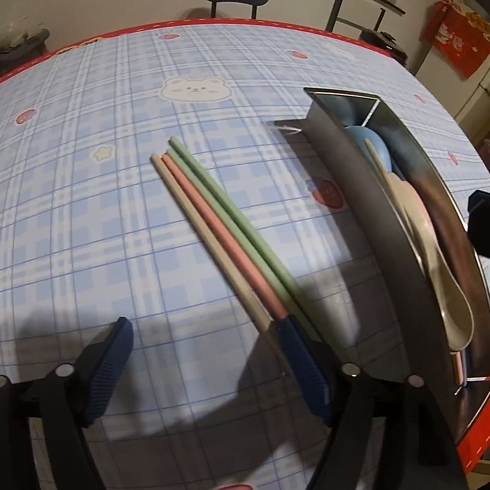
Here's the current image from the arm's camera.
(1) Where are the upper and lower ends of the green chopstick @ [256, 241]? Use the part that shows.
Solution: [170, 137] and [333, 351]
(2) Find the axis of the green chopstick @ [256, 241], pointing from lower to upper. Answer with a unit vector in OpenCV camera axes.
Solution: (-0.59, -0.78, 0.23)
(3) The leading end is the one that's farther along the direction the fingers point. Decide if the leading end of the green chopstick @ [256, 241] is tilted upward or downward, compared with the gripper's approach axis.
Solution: upward
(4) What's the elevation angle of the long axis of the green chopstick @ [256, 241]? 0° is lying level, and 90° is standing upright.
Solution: 1°
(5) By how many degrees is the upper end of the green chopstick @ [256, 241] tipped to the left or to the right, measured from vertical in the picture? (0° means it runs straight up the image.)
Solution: 37° to the left
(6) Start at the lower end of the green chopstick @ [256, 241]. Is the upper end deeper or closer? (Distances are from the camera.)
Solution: deeper
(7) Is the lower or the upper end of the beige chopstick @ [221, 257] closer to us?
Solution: the lower end
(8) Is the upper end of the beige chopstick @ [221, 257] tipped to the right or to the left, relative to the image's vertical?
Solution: to the left
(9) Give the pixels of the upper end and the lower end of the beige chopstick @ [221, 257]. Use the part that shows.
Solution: [152, 154] and [287, 361]
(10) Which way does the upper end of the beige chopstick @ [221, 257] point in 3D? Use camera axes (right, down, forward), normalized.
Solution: (-0.55, -0.80, 0.22)
